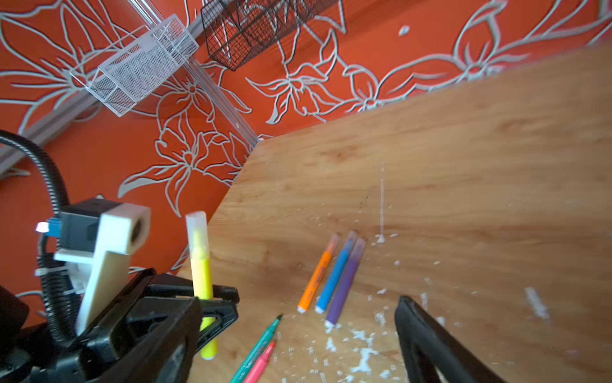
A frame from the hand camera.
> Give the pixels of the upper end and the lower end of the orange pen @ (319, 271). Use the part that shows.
(337, 234) and (300, 312)
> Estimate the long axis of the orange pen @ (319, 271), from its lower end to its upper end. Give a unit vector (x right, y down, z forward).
(0.49, -0.78, 0.39)
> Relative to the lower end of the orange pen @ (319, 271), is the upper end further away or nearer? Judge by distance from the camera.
further away
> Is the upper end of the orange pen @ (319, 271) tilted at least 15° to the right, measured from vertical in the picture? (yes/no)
yes
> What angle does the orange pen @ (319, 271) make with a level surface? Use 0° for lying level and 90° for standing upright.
1°
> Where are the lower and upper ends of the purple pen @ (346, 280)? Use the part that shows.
(328, 327) and (362, 238)
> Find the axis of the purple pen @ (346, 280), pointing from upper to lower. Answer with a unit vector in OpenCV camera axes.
(-0.46, 0.78, -0.43)
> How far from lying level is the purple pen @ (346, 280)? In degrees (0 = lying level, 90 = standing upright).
2°
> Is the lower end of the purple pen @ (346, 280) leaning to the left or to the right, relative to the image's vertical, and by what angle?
left by 21°
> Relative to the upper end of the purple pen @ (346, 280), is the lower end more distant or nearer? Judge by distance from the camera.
nearer
